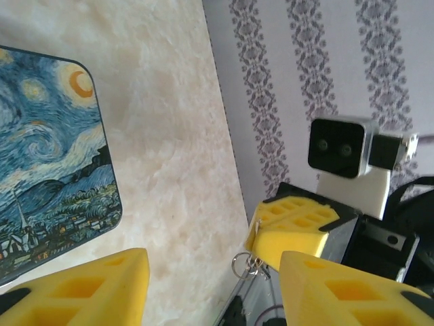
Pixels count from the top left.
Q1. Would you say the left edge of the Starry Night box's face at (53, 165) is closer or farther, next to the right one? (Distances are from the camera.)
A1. Closer

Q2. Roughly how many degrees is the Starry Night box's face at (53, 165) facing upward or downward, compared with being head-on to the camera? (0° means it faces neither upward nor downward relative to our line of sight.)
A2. Up by 9 degrees

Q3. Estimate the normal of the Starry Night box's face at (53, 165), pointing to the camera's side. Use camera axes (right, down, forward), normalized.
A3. [0.89, -0.14, -0.43]

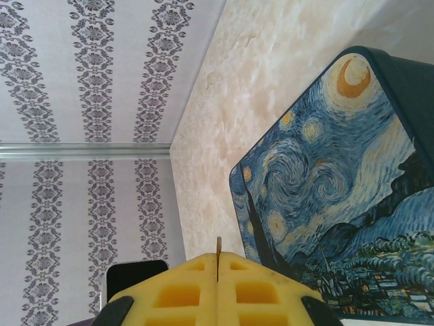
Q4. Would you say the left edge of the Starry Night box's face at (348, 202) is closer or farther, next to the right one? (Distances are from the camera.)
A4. Farther

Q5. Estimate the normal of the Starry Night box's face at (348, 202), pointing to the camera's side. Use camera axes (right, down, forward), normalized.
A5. [-0.92, 0.03, -0.40]

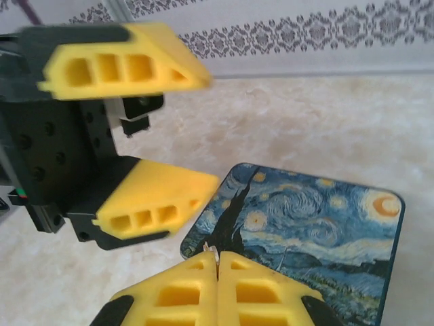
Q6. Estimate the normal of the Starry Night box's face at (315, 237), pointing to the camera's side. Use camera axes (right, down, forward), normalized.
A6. [-0.34, -0.69, -0.64]

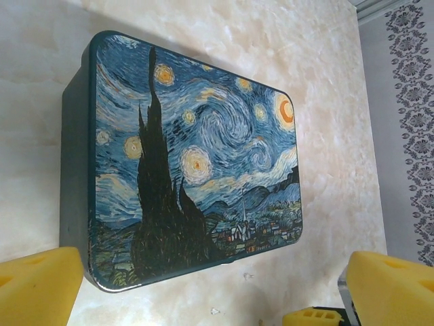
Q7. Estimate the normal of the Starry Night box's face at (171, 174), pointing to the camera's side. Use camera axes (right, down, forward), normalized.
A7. [0.66, -0.12, -0.74]

